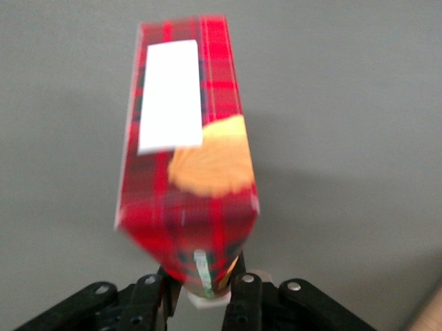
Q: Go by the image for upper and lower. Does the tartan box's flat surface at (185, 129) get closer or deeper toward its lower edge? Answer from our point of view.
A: closer
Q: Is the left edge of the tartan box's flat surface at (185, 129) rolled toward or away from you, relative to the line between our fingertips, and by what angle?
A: away from me by 3°
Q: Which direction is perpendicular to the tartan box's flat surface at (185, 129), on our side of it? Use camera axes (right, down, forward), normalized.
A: [-0.06, -0.51, -0.86]
